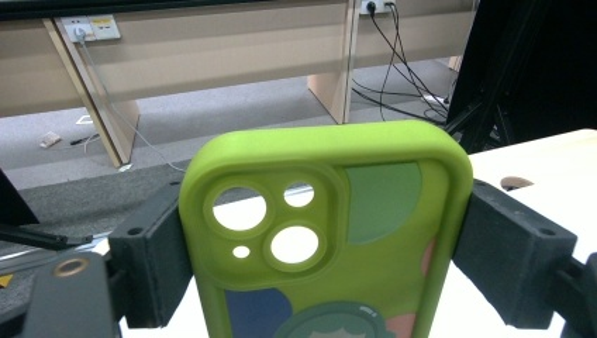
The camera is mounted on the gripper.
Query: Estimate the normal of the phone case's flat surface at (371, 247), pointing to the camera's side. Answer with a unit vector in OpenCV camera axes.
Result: (0.13, 0.44, -0.89)
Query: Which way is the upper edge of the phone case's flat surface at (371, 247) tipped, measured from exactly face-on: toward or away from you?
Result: toward
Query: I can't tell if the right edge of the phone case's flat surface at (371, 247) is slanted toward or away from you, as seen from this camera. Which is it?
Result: away
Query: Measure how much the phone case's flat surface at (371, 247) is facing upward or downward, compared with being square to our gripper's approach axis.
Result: down by 8 degrees
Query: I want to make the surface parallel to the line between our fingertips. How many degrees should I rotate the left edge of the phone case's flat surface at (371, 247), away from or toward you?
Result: turn it away from me by 8 degrees
